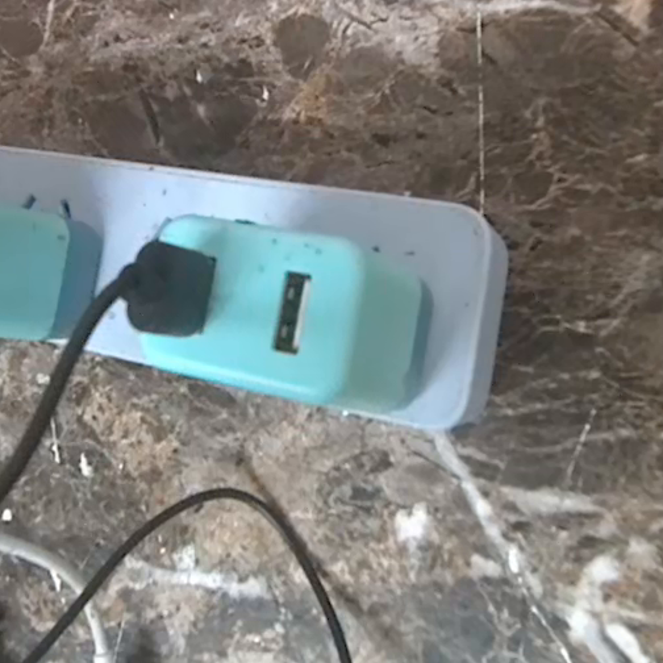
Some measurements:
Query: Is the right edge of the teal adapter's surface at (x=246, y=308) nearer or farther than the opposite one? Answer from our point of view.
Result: nearer
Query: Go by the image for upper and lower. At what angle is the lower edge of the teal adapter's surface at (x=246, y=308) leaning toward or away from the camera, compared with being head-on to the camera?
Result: toward the camera by 5°
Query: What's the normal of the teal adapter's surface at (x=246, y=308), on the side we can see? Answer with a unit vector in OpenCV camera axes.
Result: (-0.32, -0.05, -0.95)
